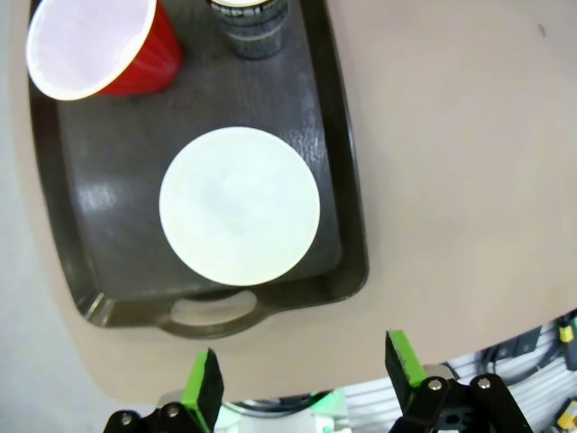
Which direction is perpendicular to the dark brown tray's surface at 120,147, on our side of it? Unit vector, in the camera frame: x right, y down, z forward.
x=0.01, y=0.21, z=-0.98
